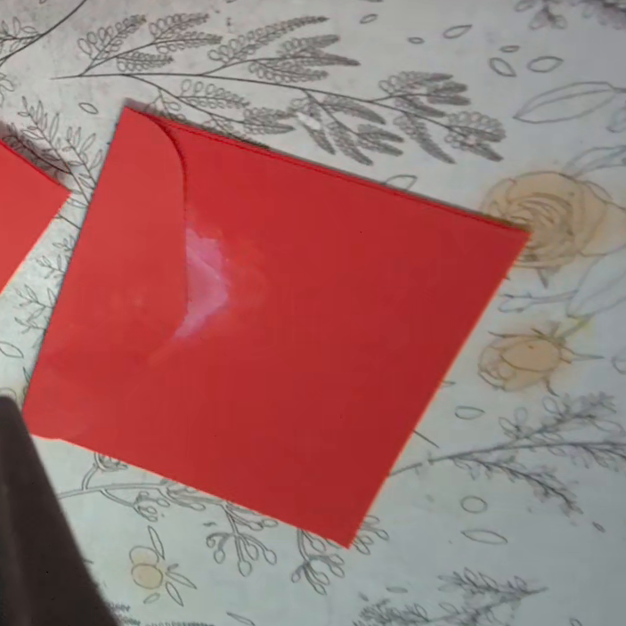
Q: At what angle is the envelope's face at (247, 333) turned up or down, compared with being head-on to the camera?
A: Down by 34°.
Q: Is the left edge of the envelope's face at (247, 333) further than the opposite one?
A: No.
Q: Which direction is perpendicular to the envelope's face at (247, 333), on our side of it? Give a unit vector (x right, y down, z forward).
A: (0.31, 0.51, -0.81)
